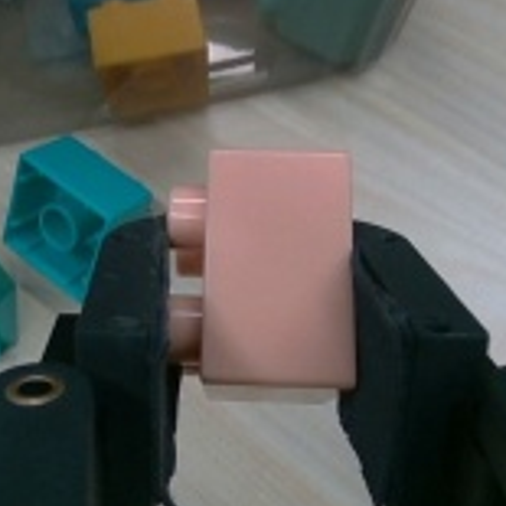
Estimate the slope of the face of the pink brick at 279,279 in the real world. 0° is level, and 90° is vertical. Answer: 4°
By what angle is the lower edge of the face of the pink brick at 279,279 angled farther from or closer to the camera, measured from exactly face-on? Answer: 17° closer
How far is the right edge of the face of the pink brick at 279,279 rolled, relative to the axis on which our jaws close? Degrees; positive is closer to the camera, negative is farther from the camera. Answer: 4
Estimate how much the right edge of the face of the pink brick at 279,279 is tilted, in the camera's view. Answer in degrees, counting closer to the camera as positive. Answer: -4
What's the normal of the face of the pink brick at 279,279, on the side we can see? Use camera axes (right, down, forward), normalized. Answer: (0.02, -0.33, -0.94)
